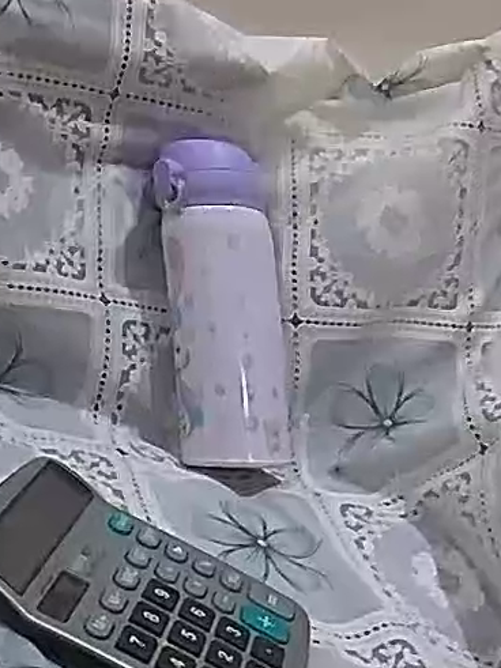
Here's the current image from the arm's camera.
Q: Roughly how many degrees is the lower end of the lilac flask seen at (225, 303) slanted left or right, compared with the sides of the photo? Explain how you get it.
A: Ends: lower (238, 472); upper (202, 138)
Result: 6 degrees right
